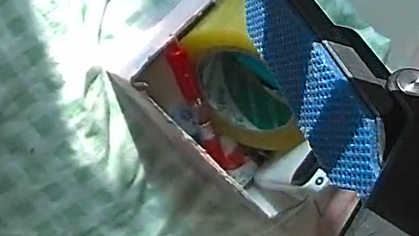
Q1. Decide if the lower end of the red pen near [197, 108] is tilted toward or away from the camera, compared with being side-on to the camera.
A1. Away

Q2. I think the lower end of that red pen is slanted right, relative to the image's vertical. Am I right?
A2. Yep

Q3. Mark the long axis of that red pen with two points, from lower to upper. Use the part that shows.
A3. [223, 173] and [171, 41]

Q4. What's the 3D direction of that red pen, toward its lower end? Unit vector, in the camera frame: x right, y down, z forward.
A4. x=0.28, y=0.71, z=0.64

